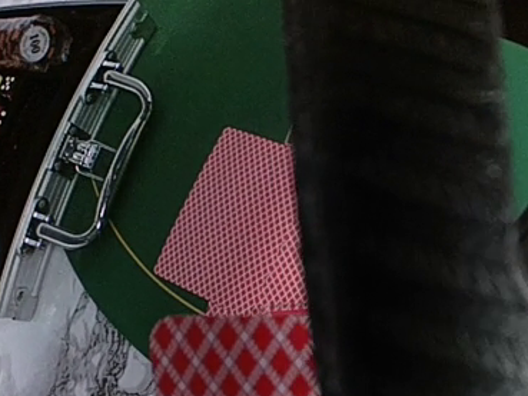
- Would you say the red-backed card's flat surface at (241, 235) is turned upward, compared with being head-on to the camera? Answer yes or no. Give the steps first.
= Normal (right, down, forward): x=-0.33, y=-0.33, z=-0.89
Result: yes
